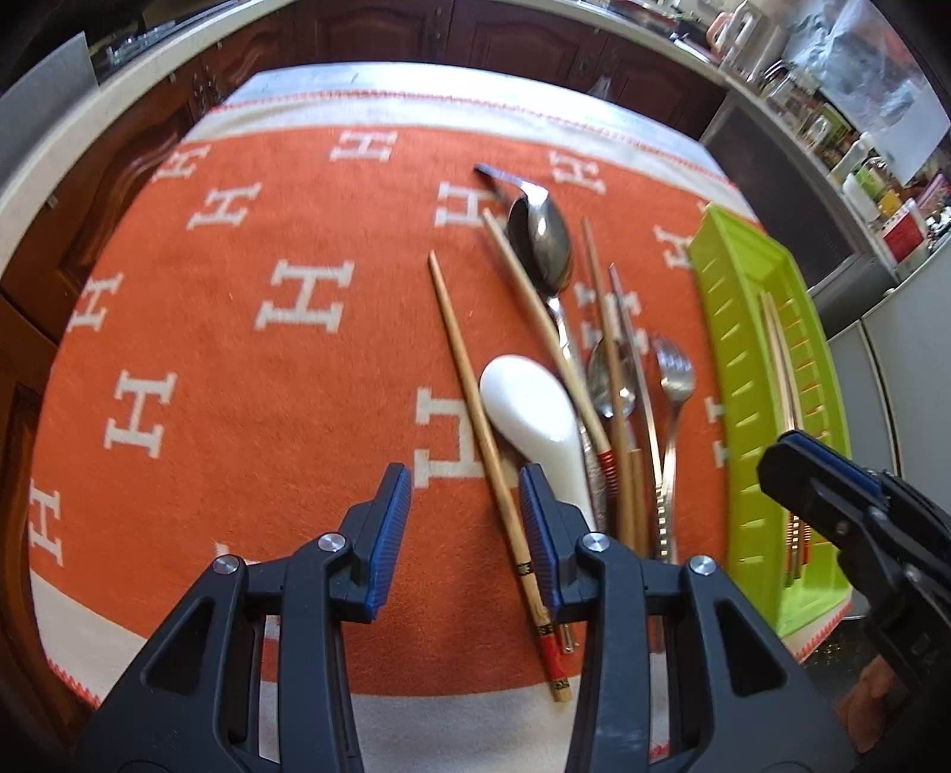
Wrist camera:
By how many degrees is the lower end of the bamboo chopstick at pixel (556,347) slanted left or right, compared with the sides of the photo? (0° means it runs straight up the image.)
26 degrees right
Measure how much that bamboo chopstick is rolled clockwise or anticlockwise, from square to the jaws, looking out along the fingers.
25 degrees anticlockwise
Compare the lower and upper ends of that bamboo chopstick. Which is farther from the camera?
the upper end
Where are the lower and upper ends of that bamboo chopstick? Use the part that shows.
(620,490) and (482,210)
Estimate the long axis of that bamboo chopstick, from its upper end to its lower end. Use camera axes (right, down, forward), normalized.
[0.37, 0.90, -0.24]
